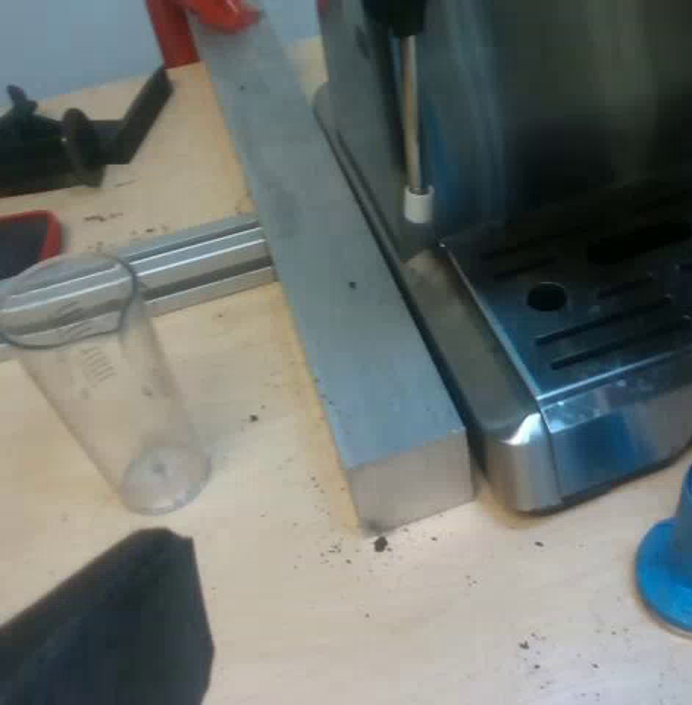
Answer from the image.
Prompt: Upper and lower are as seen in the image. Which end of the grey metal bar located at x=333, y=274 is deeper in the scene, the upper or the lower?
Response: the upper end

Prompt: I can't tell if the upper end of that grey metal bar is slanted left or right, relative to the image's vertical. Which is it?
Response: left

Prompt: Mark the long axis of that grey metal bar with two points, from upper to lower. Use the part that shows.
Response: x=221, y=4 and x=432, y=516

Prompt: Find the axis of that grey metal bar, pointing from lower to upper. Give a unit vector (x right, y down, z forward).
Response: (-0.25, -0.66, 0.71)

